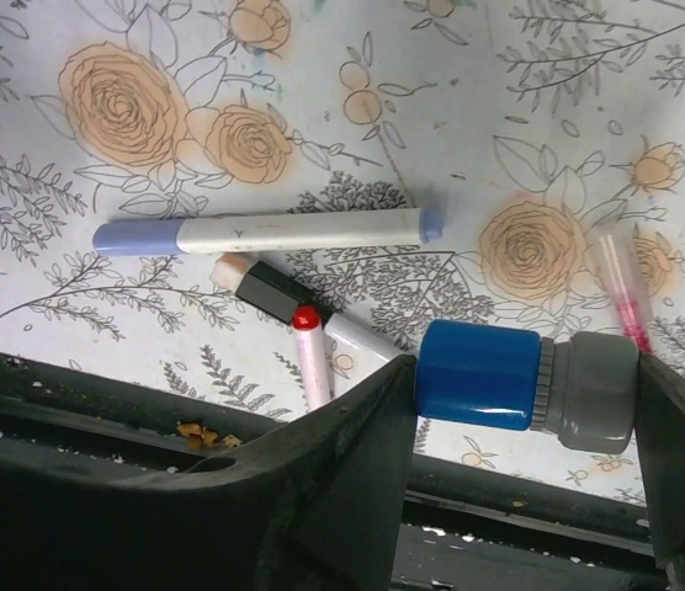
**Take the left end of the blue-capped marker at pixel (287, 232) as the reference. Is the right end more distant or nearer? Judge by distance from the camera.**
Nearer.

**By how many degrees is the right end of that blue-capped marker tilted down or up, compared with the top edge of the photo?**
Up by 3 degrees.

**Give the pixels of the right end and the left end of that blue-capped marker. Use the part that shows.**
(443, 225) and (93, 242)

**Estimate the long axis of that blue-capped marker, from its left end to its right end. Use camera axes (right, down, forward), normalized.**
[0.95, -0.05, -0.31]

